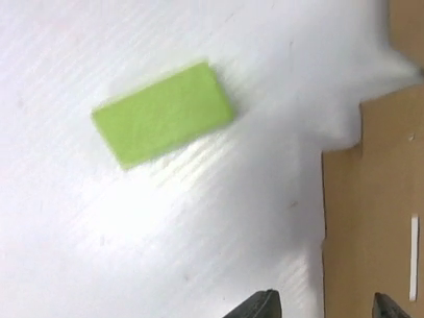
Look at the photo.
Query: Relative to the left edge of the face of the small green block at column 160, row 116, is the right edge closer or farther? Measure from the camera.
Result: Closer
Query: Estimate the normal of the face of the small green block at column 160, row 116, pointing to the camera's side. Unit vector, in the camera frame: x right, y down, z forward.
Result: x=-0.09, y=0.10, z=-0.99
